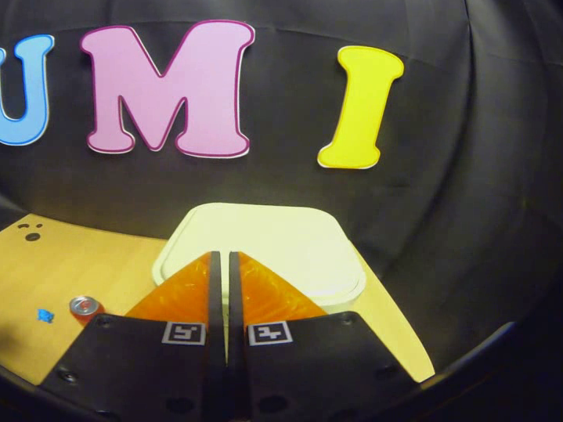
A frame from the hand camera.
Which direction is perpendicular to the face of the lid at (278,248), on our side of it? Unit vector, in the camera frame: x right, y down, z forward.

x=0.12, y=-0.88, z=-0.46

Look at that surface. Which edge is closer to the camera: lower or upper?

lower

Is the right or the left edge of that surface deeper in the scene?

right

